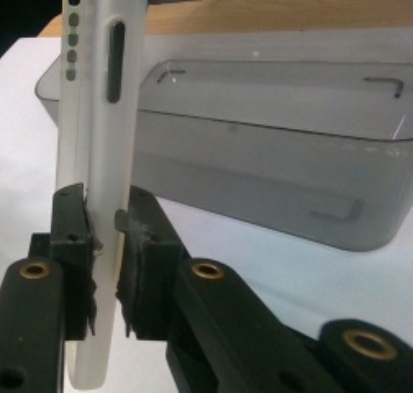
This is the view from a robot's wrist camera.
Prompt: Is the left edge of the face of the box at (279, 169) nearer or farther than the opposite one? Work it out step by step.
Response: Normal (right, down, forward): [-0.39, 0.79, -0.47]
Result: Farther.

